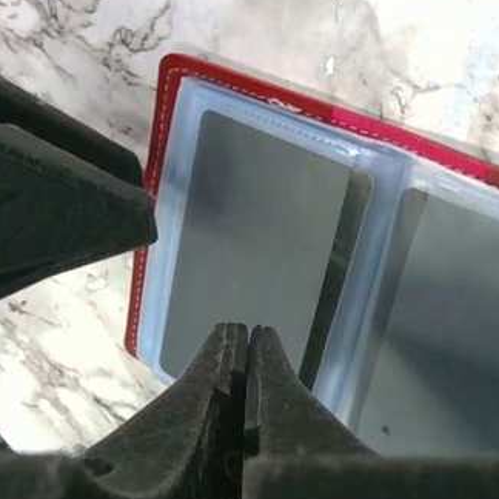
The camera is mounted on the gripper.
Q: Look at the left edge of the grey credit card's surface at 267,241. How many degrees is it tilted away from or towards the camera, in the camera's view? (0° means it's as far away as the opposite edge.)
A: away from the camera by 38°
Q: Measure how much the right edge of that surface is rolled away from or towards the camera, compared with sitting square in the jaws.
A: towards the camera by 37°
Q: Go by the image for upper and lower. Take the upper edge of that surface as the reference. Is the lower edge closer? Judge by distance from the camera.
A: no
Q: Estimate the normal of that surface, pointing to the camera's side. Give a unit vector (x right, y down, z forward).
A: x=-0.63, y=0.16, z=-0.76
